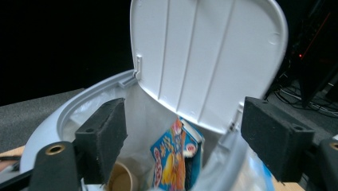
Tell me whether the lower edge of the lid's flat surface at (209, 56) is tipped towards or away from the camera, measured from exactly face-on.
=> away from the camera
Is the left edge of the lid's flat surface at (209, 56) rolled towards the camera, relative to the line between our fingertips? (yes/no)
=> no
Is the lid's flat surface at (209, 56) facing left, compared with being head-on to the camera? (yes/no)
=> yes
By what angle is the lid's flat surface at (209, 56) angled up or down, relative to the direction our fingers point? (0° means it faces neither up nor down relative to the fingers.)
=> down by 14°
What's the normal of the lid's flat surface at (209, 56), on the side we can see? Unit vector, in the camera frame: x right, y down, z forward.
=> [-0.62, 0.41, -0.67]
